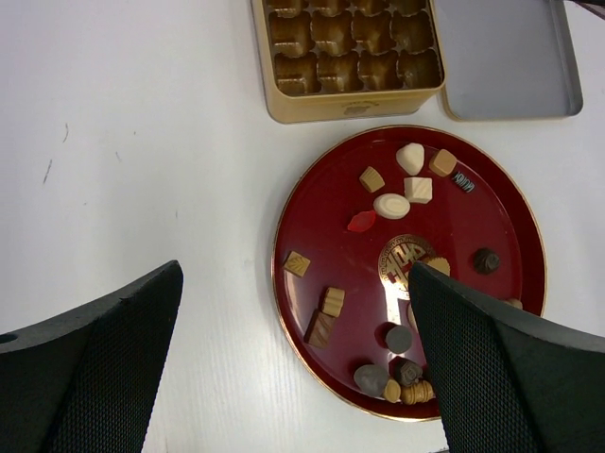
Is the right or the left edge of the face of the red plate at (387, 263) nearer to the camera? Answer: left
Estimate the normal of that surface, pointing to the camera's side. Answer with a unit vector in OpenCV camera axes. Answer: (0.18, -0.13, -0.98)
